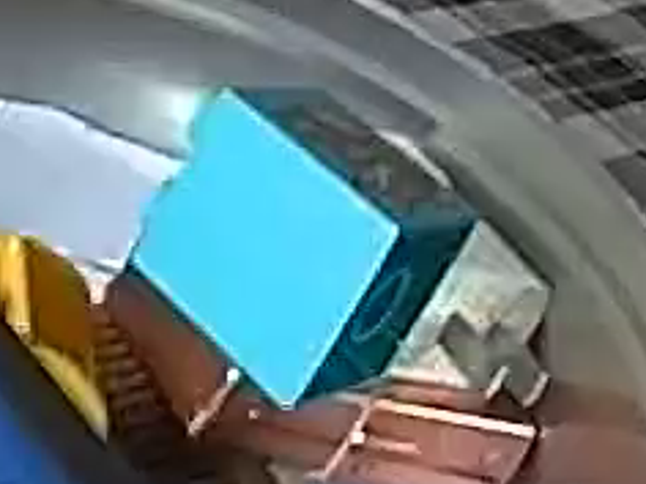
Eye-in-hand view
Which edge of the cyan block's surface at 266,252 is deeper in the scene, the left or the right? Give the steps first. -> Normal (right, down, forward): [-0.46, 0.06, -0.89]
Result: left
